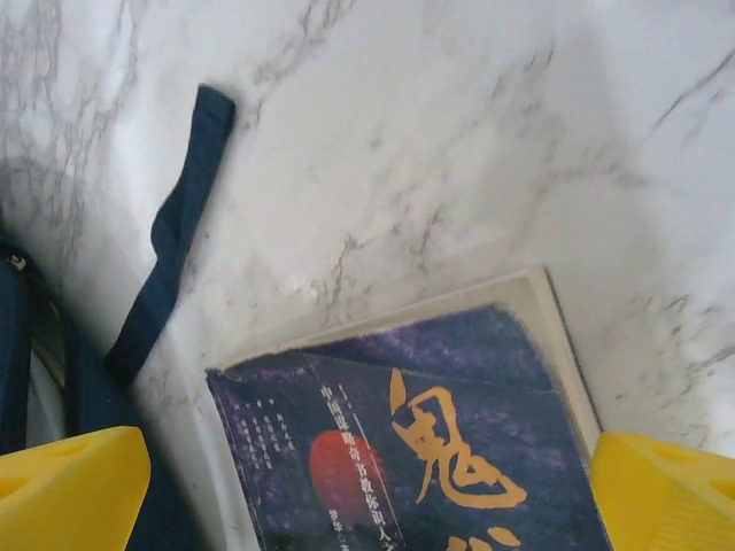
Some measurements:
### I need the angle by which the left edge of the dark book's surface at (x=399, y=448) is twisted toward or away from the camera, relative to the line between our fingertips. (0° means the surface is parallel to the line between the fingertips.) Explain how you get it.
Normal (right, down, forward): (-0.55, 0.14, -0.82)
Line between the fingertips: (1.00, 0.00, -0.01)
Result: 33° away

